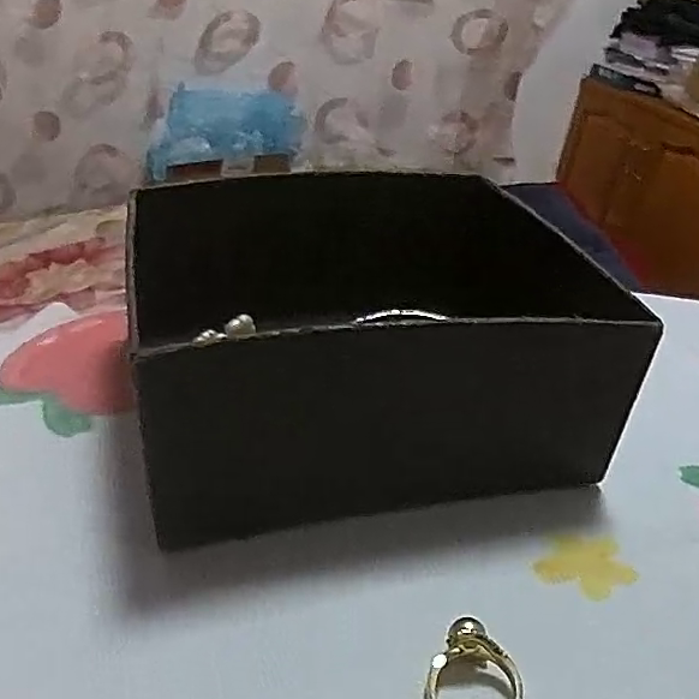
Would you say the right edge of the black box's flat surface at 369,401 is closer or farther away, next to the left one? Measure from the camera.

Farther away

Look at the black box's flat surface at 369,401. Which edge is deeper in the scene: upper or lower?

Lower

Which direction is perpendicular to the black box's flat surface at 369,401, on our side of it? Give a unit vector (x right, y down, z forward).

(0.26, 0.50, -0.83)

